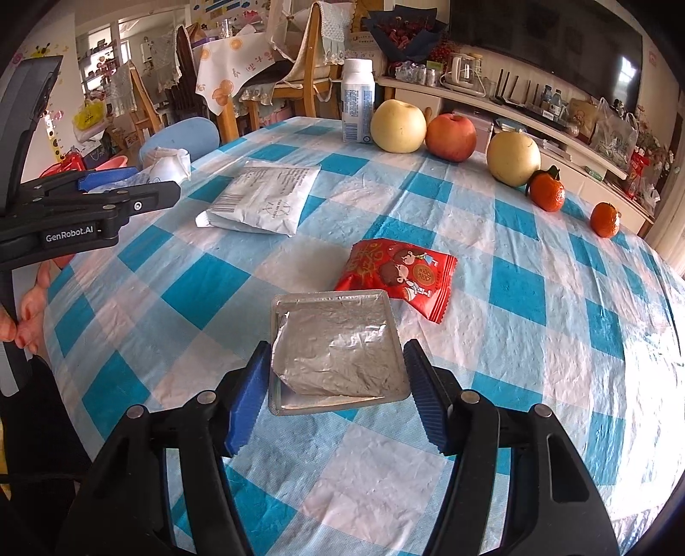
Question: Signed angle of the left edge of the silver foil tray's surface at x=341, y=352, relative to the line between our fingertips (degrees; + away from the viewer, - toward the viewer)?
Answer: -9

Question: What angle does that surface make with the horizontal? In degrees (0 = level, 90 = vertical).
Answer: 10 degrees

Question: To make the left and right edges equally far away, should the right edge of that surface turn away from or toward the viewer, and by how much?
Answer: turn it 11 degrees toward the viewer

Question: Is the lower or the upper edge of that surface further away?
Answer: upper

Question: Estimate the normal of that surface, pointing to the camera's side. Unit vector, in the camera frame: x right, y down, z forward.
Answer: [0.17, -0.65, -0.74]

